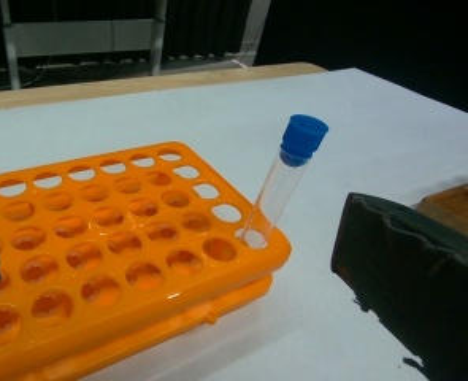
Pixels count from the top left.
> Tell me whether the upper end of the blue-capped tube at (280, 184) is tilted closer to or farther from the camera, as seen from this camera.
closer
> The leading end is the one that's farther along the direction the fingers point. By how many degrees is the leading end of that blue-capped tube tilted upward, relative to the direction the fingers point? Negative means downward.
-67
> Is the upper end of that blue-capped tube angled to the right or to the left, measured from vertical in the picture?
right
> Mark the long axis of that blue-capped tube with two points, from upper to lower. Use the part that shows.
(313, 118) and (249, 246)
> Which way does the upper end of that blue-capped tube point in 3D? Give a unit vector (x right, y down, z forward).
x=0.28, y=-0.75, z=-0.59
